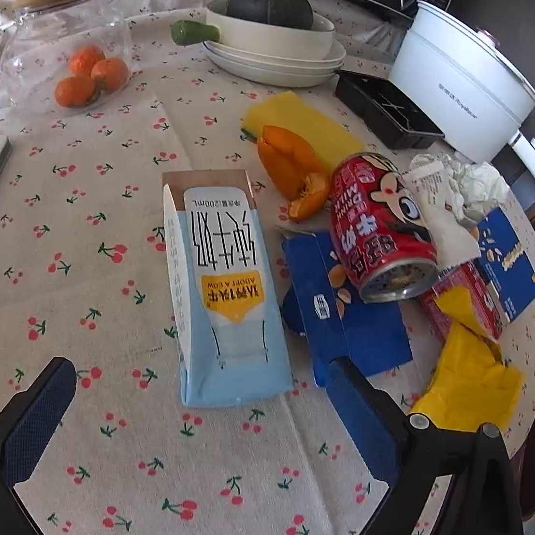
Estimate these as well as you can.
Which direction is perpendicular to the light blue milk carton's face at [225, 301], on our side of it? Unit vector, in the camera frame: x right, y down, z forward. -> x=0.26, y=-0.41, z=-0.87
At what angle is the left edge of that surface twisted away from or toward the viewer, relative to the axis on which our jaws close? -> Toward by 3 degrees
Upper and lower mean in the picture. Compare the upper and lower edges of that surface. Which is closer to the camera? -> Lower
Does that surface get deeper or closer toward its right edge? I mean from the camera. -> Deeper
